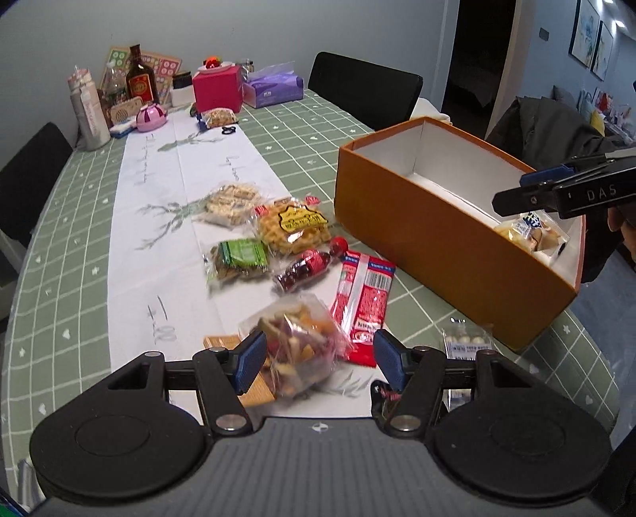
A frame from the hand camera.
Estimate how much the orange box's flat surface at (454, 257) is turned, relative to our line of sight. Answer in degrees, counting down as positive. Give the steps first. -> Normal (right, down, forward): [-0.71, 0.51, -0.49]
Result: 33
